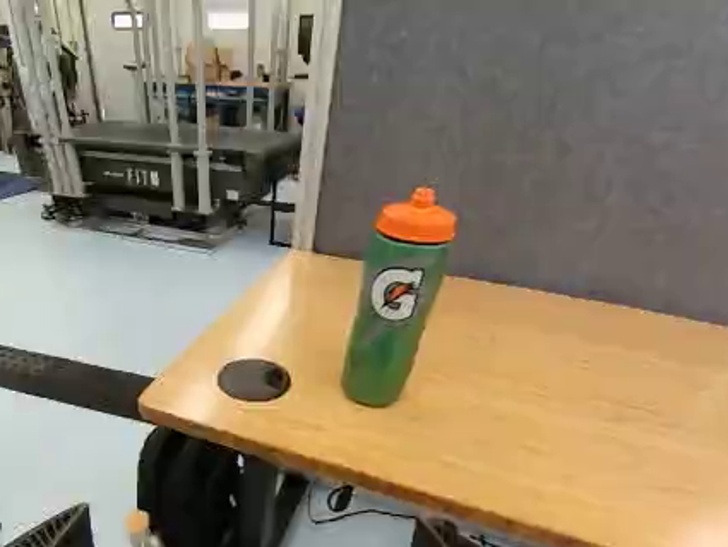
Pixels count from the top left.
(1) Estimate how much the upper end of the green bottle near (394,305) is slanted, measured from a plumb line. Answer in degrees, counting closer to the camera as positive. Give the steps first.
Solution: Ends: upper (425,187); lower (366,404)
Axis, lower to upper (right, down, forward): (0.16, -0.93, -0.32)
Up: (0.16, -0.92, -0.35)
Result: -2
